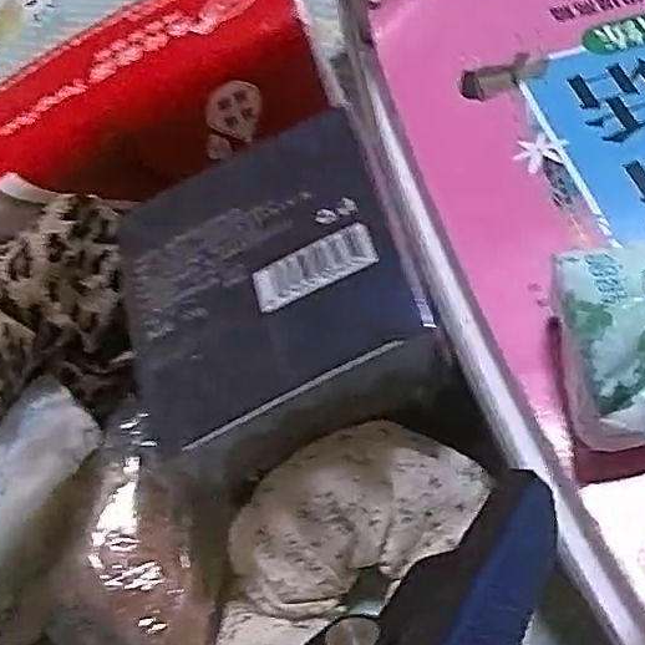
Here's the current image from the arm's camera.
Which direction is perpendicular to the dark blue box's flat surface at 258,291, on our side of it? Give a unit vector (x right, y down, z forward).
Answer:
(-0.32, -0.42, -0.85)
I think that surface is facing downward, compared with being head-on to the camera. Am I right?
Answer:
Nope.
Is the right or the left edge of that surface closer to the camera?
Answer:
Right.
